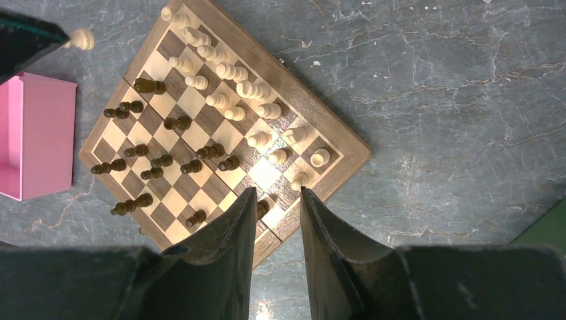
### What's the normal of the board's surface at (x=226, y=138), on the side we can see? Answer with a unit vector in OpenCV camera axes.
x=-0.29, y=0.15, z=-0.95

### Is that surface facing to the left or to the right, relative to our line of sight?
Left

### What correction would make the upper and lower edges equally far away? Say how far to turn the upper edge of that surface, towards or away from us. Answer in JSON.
{"turn": "away", "degrees": 5}

